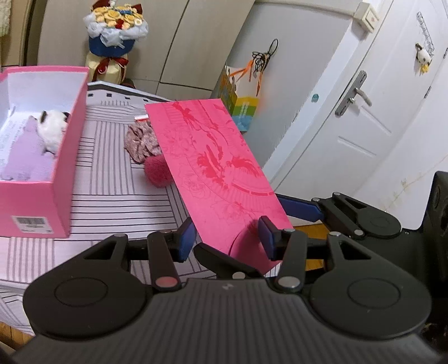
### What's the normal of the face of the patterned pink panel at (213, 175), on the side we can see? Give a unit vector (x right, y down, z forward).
[0.40, -0.44, -0.80]

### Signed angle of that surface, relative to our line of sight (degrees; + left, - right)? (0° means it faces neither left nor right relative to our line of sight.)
-24

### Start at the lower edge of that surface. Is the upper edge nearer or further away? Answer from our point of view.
further away

